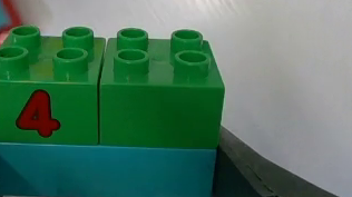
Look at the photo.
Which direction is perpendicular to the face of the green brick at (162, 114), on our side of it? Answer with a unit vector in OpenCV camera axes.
[0.09, 0.45, -0.89]
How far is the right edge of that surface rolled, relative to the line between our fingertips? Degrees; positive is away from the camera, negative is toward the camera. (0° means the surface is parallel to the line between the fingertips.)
-1
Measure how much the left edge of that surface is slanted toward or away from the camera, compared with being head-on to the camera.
toward the camera by 4°
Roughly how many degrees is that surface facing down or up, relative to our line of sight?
down by 29°
